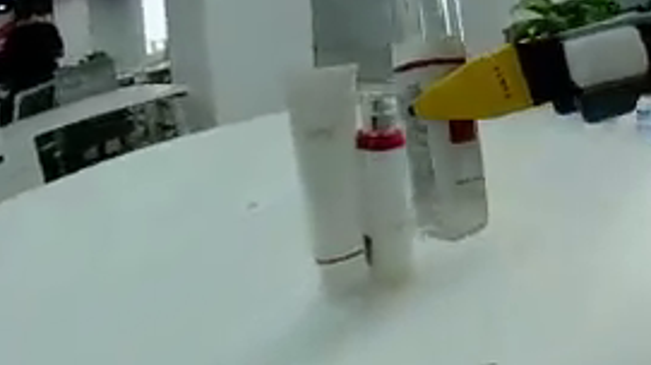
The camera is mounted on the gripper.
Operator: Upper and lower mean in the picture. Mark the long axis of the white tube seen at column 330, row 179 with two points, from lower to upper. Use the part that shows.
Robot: column 343, row 289 and column 319, row 69
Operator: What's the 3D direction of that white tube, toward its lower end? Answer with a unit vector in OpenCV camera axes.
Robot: (0.11, 0.96, 0.27)
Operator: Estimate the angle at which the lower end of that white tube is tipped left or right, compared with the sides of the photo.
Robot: 6 degrees right
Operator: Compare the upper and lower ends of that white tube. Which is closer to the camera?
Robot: upper
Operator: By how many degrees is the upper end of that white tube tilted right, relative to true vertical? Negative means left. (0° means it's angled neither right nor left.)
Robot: -1
